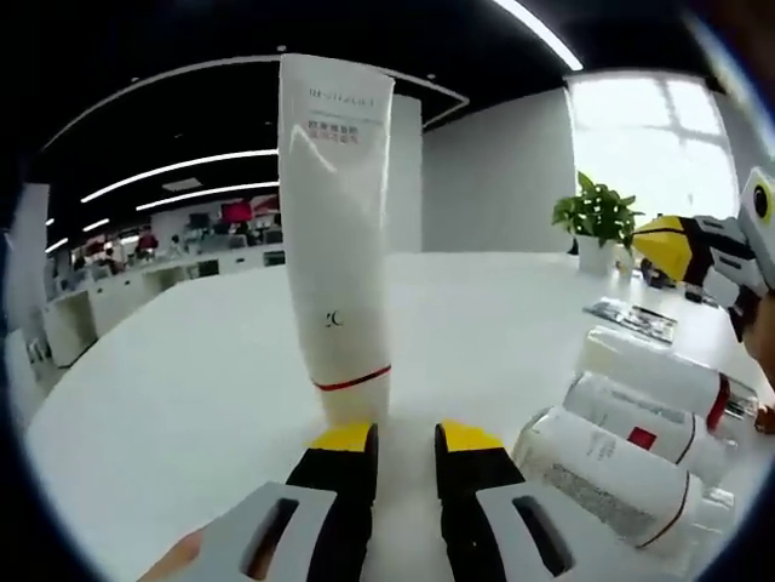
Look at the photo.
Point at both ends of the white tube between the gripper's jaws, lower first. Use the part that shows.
(352, 427) and (344, 50)
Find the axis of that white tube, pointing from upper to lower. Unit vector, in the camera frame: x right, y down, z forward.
[0.02, 0.98, 0.20]
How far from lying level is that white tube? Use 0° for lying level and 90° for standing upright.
88 degrees
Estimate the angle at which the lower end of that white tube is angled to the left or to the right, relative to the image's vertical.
1 degree right
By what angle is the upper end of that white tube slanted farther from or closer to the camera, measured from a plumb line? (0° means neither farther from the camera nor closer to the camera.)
1 degree farther
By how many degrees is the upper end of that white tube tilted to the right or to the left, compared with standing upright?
0 degrees
